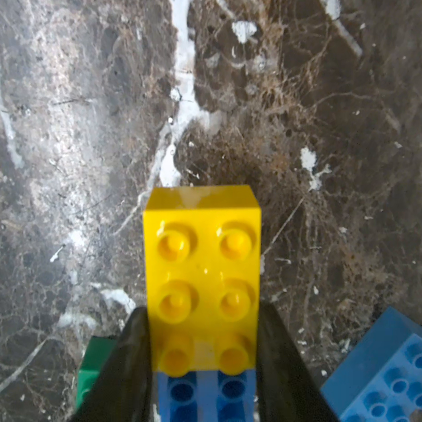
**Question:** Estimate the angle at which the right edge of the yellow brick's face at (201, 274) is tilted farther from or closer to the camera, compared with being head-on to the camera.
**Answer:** 3° farther

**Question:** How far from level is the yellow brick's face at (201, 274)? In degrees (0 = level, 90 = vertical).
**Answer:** 5°

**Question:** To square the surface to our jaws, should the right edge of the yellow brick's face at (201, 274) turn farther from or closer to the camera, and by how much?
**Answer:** Turn it 3° closer to the camera

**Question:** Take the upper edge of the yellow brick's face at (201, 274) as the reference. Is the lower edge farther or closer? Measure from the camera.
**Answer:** Farther

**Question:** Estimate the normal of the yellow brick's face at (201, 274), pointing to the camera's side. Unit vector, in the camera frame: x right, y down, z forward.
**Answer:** x=0.07, y=0.33, z=-0.94

